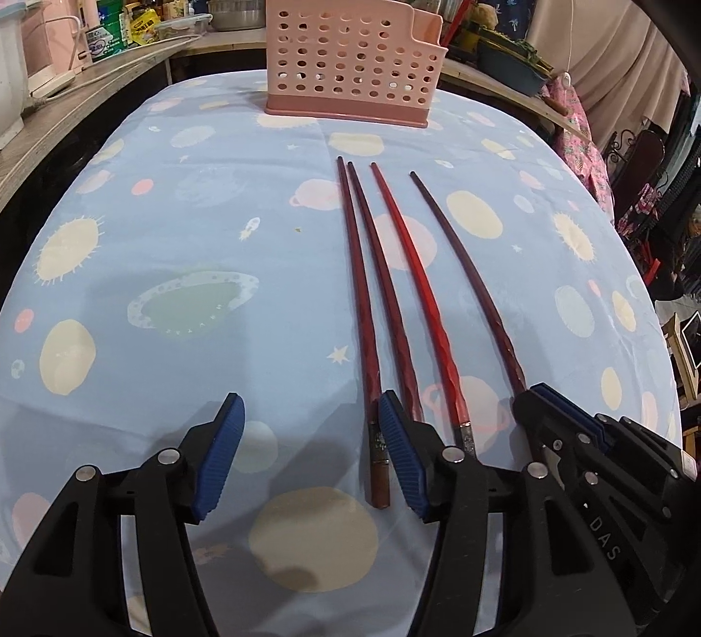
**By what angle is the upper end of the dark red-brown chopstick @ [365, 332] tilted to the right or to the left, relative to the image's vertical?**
To the left by 6°

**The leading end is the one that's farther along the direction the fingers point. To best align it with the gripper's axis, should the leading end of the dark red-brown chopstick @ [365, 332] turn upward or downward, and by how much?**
Turn it downward by 47°

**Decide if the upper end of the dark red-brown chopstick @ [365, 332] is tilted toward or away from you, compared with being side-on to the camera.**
Away from me

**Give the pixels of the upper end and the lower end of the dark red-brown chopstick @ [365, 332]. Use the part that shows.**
[339, 157] and [379, 508]

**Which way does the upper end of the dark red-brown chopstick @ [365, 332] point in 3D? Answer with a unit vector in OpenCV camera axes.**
(-0.09, -0.88, 0.46)

